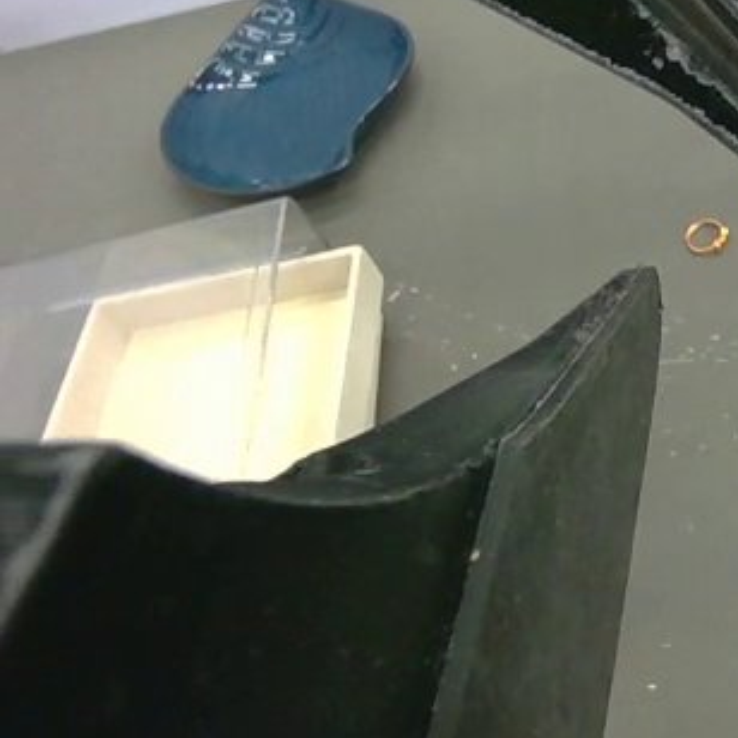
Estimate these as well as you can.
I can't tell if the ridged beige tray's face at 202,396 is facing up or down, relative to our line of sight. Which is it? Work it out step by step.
Normal (right, down, forward): [-0.39, -0.46, -0.80]
Result: Up.

